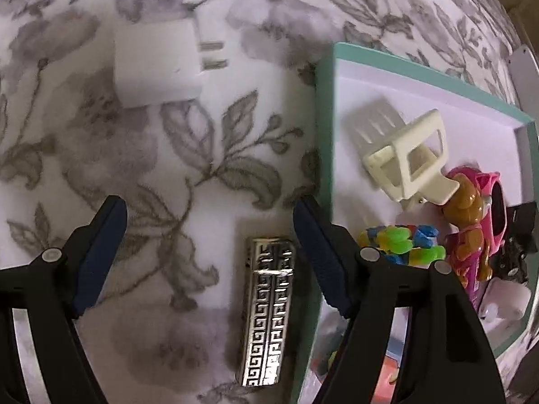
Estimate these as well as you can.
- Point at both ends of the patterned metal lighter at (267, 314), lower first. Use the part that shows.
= (261, 388) and (270, 237)
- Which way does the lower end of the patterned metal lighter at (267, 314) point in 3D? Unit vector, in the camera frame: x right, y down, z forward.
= [0.02, 1.00, -0.05]
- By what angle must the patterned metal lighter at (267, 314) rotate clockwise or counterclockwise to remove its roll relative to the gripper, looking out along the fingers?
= Turn it 1 deg CCW
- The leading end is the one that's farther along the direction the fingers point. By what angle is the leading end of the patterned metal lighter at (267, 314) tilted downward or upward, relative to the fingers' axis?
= 57 deg up
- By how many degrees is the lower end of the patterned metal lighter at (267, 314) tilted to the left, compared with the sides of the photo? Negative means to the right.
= 4
